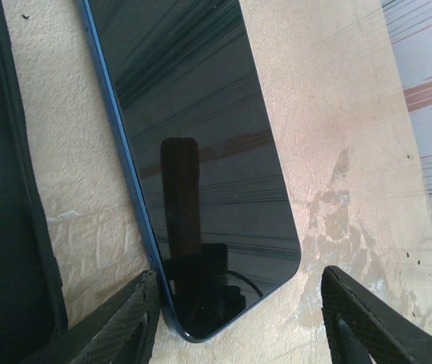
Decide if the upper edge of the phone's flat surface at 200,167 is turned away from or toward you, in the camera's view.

away

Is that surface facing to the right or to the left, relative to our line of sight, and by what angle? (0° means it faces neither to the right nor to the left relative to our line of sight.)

35° right

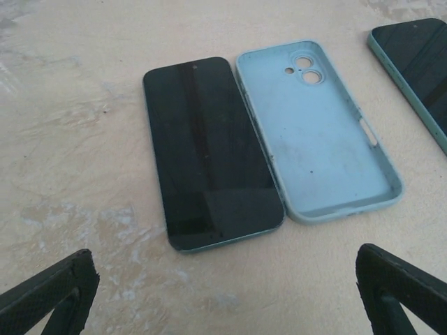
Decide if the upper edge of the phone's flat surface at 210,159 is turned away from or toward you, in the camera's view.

away

